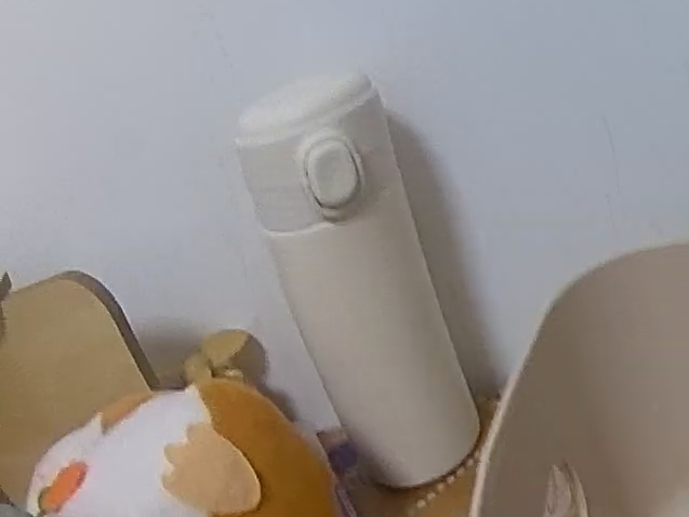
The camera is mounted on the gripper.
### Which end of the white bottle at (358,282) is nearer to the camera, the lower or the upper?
upper

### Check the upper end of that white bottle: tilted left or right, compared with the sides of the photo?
left

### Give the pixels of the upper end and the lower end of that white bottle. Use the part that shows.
(295,83) and (442,474)

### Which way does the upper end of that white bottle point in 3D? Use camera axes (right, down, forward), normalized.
(-0.35, -0.85, -0.41)

